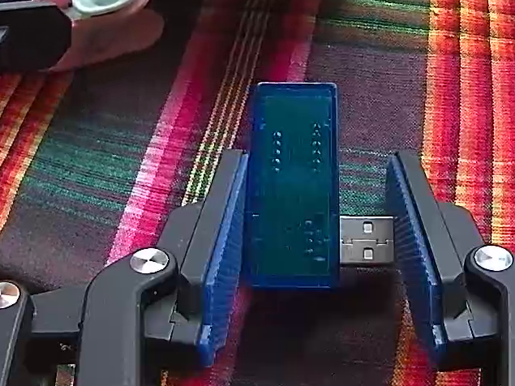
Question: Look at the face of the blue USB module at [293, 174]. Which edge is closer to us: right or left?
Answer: right

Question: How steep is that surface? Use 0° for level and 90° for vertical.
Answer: 6 deg

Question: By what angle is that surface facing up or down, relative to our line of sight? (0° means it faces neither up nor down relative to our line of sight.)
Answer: up by 20 deg

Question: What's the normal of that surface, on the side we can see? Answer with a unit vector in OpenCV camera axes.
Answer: x=-0.21, y=-0.31, z=-0.93

